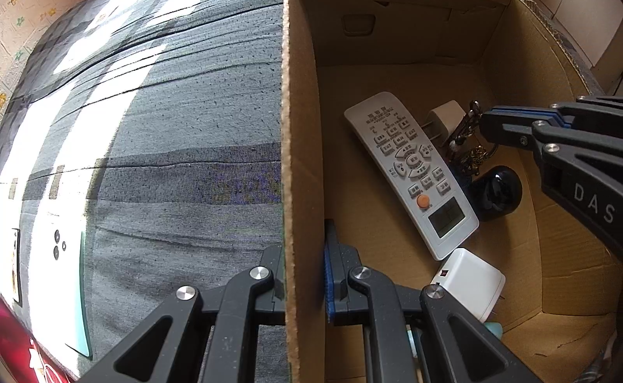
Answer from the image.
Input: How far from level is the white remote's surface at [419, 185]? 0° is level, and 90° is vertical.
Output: 7°.
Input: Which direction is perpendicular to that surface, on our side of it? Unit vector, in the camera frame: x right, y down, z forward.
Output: (-0.06, -0.19, -0.98)
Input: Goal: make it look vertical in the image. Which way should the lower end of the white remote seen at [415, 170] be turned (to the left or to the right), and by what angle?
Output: Turn it 34° left.
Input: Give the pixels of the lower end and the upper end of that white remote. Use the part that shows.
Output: [462, 246] and [361, 98]
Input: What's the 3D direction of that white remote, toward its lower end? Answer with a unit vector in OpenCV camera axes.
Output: (0.51, 0.84, -0.19)
